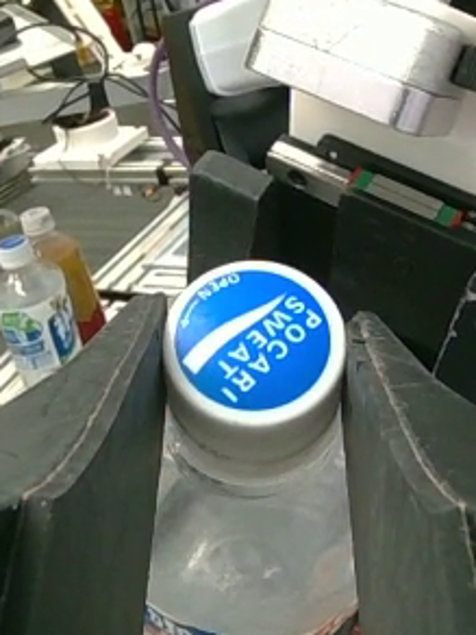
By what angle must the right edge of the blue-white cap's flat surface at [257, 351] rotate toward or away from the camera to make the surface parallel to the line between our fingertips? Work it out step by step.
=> Normal (right, down, forward): x=-0.03, y=-0.38, z=-0.92
Line between the fingertips: x=1.00, y=0.01, z=-0.04
Result: 0 degrees
